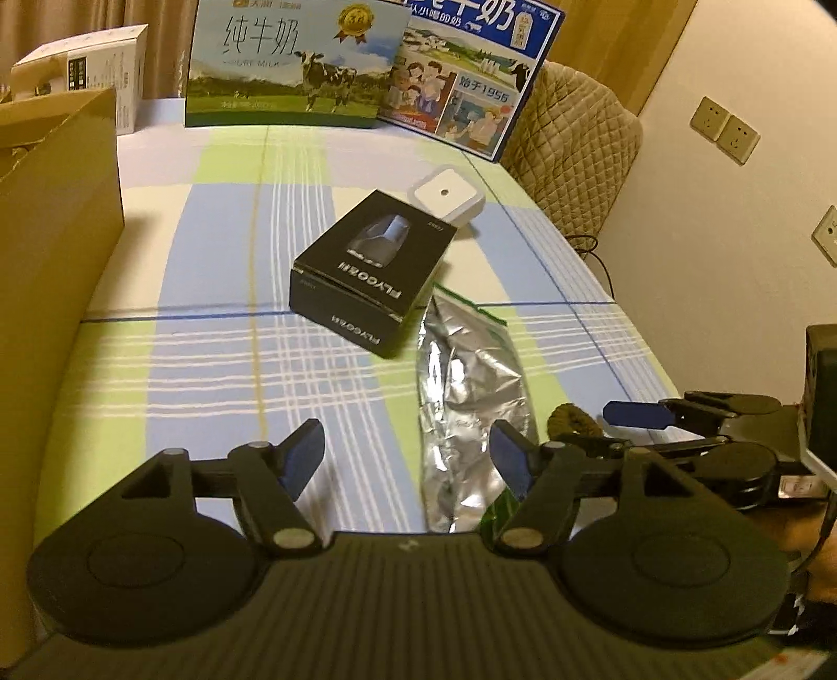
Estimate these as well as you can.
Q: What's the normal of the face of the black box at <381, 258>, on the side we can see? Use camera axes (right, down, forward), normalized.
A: x=0.33, y=-0.60, z=-0.73
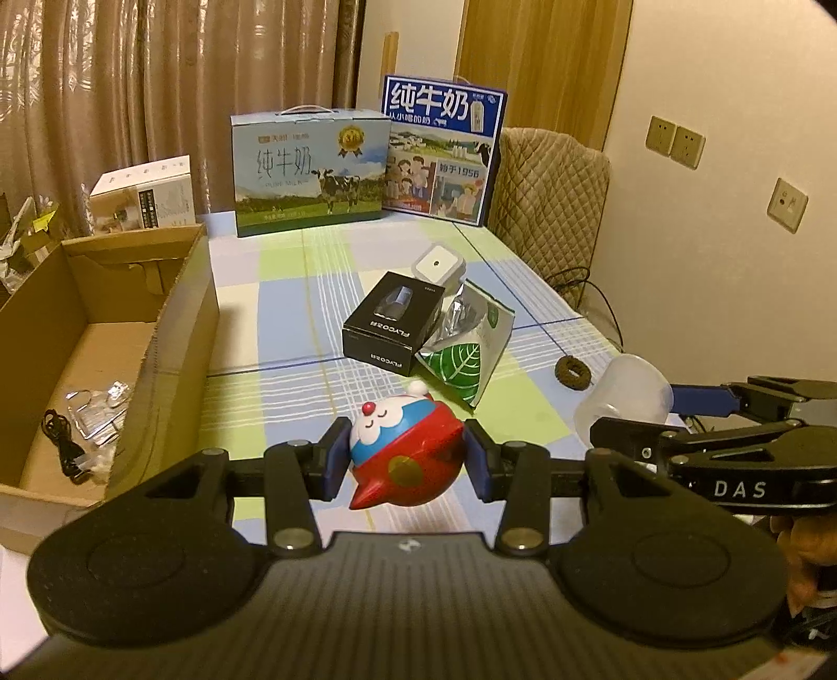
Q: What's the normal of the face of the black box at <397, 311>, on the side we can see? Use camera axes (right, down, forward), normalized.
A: x=0.14, y=-0.75, z=-0.65
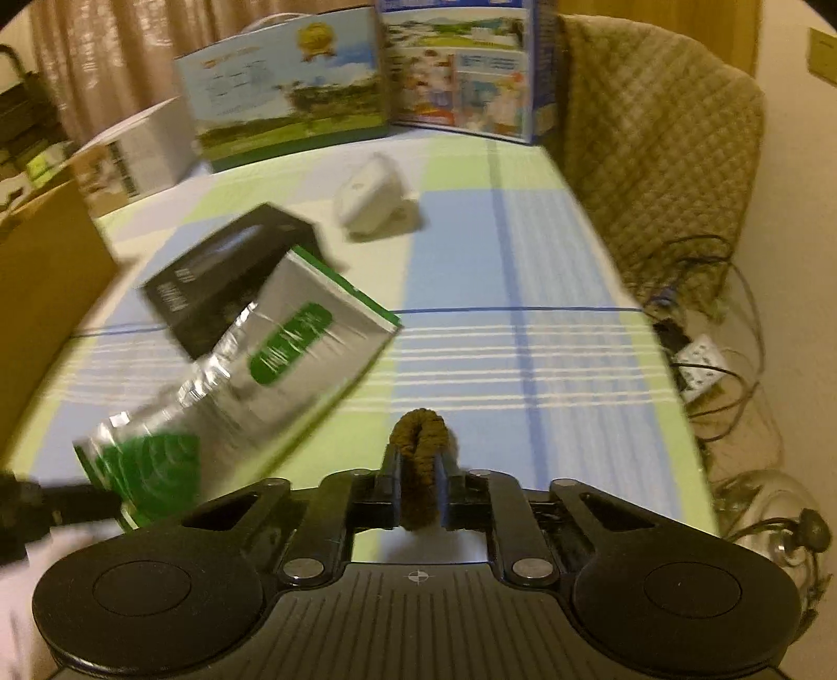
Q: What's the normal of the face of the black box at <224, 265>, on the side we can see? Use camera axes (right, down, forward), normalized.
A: x=-0.06, y=-0.65, z=-0.76
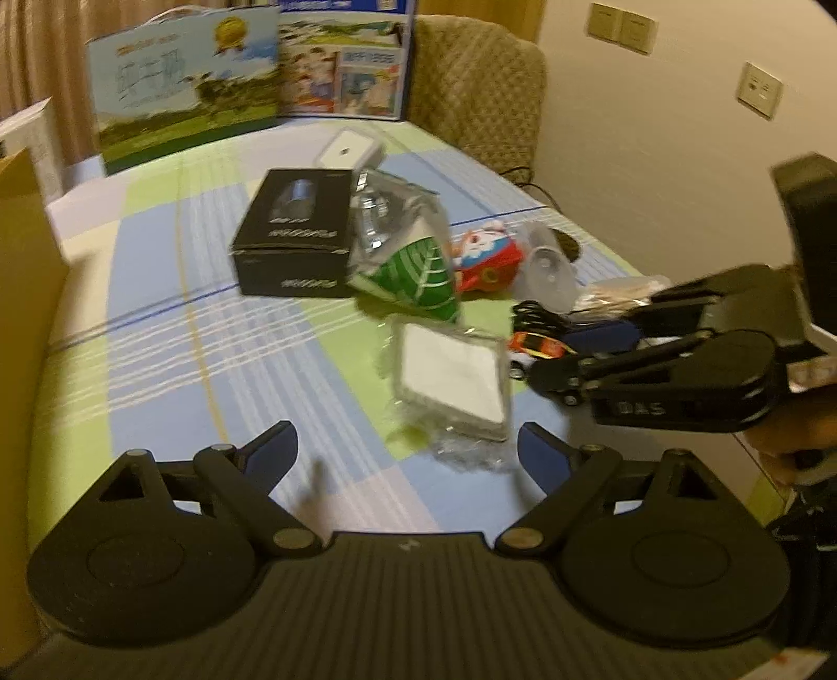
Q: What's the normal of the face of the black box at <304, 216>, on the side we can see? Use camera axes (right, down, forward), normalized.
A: x=0.15, y=-0.66, z=-0.74
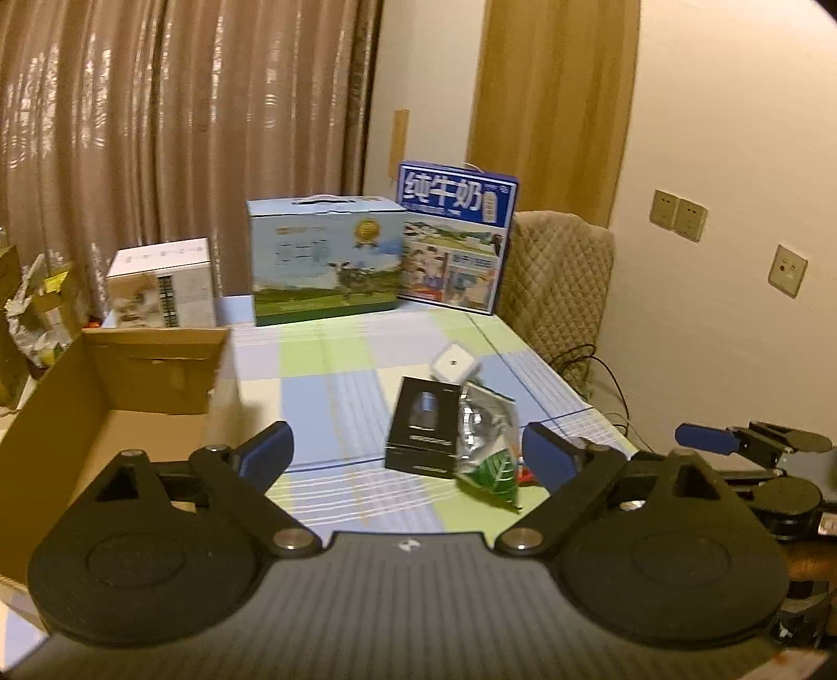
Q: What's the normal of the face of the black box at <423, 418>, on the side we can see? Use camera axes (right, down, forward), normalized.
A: x=0.14, y=-0.84, z=-0.52
